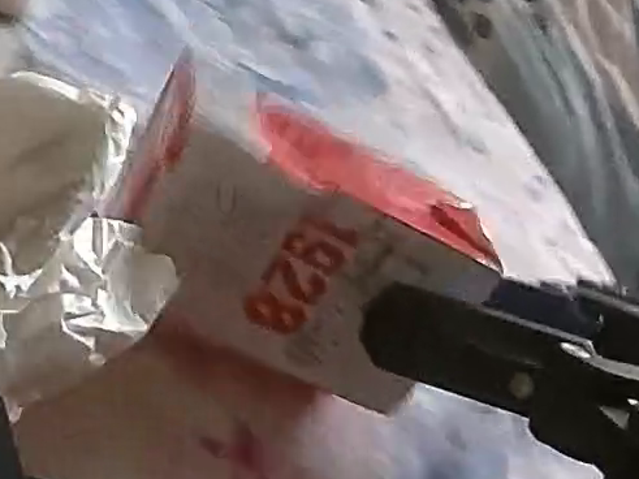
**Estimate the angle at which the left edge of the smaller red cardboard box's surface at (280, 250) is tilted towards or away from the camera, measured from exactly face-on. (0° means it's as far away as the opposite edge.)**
4 degrees towards

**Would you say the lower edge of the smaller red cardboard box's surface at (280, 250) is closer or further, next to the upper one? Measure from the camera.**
further

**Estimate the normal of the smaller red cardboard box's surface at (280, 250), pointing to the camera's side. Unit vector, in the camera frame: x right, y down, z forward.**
(0.10, 0.53, -0.84)

